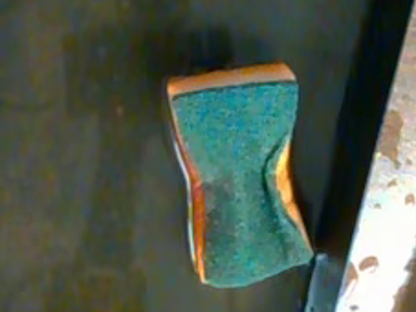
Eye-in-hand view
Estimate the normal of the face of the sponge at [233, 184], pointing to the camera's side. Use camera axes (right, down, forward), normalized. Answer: x=0.07, y=0.34, z=-0.94
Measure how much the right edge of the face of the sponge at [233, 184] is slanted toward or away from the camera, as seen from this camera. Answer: 7° away.
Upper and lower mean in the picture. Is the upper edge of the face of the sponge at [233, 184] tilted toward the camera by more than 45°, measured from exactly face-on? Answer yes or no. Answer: No.
